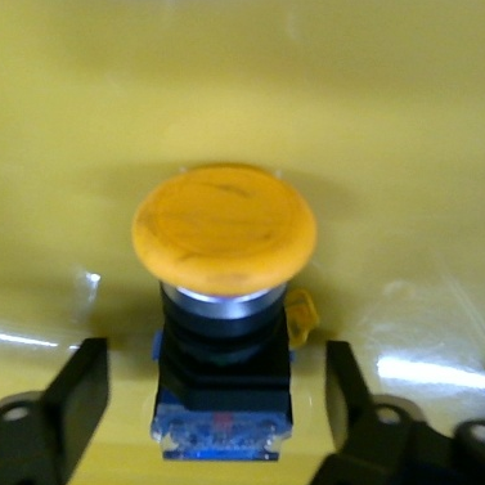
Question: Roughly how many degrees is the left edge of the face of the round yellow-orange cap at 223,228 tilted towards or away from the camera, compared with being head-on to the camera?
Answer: Towards the camera by 3°

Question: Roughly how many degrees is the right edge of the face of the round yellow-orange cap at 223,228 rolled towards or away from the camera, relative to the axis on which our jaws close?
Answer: Away from the camera by 5°

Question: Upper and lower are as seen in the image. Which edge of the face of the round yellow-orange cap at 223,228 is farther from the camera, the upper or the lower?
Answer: The upper edge

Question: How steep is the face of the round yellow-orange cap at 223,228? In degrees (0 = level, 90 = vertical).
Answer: 79°

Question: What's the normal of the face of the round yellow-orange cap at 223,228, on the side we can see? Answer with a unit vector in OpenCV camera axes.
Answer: x=0.06, y=-0.66, z=-0.75

